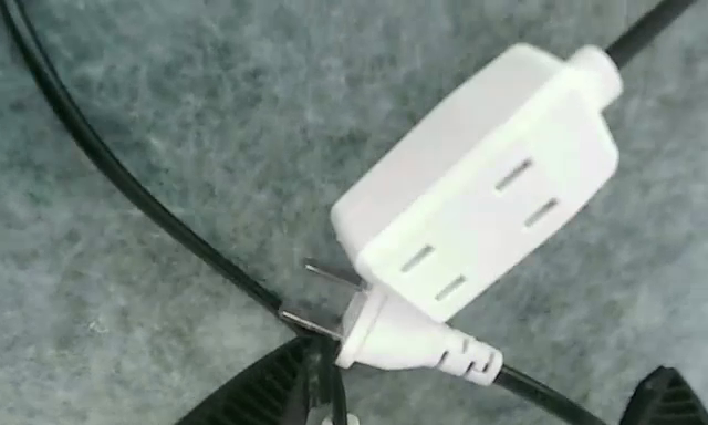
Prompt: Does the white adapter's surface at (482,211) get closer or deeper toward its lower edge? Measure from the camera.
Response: Deeper

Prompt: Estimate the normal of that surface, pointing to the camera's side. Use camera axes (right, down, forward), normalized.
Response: (0.07, 0.36, -0.93)

